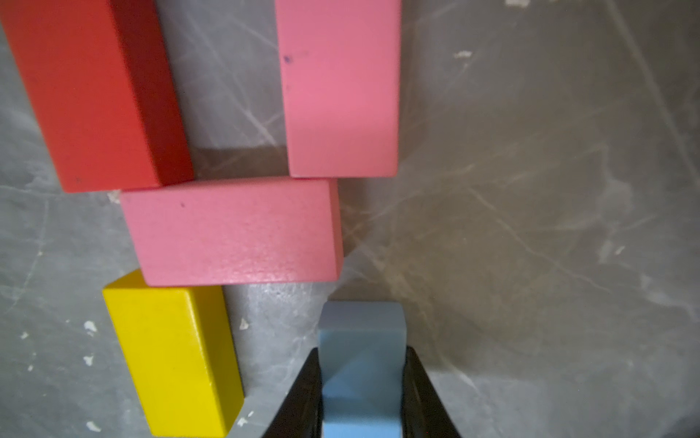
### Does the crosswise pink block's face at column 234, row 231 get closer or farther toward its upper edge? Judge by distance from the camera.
Closer

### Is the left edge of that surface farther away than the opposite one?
Yep

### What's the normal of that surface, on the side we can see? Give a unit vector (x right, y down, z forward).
[-0.08, 0.29, -0.95]

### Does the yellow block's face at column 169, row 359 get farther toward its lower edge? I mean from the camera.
Yep

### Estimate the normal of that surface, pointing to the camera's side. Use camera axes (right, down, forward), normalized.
[-0.06, 0.28, -0.96]

